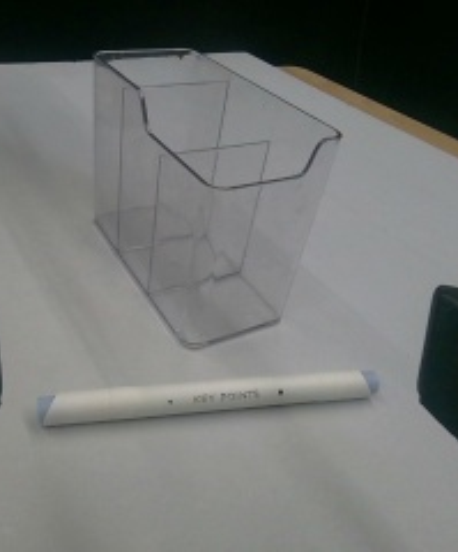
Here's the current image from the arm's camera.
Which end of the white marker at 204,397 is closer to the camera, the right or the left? The left end.
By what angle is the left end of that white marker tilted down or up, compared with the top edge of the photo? Down by 5°.
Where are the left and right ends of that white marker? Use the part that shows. 37,411 and 378,382
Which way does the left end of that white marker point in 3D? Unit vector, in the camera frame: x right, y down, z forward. [-0.94, 0.03, -0.34]
